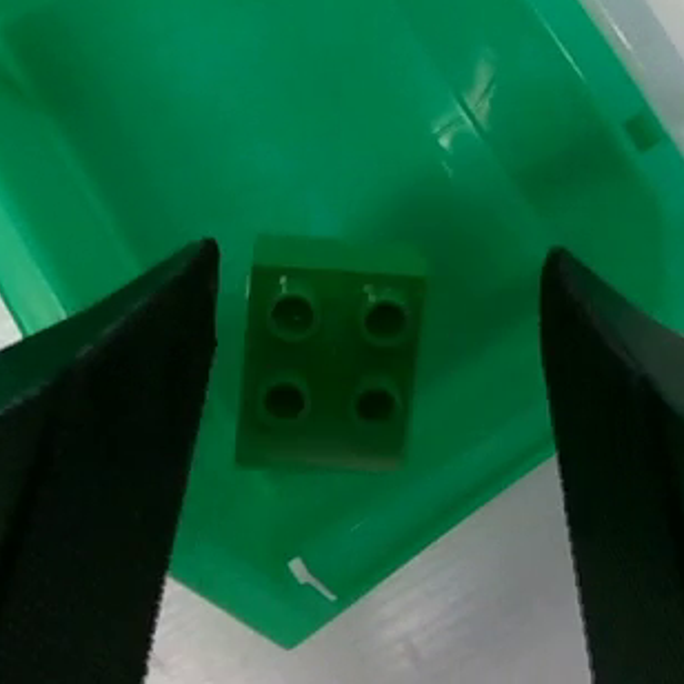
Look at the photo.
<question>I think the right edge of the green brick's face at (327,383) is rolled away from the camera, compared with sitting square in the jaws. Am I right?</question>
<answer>yes</answer>
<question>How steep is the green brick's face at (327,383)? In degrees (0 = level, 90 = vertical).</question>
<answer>15°</answer>
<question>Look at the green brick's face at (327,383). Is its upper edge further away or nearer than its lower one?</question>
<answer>nearer</answer>
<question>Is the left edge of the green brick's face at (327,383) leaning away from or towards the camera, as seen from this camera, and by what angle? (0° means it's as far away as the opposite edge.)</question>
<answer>towards by 5°</answer>
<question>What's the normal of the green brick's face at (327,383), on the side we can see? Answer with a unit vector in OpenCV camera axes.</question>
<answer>x=0.09, y=0.32, z=-0.94</answer>
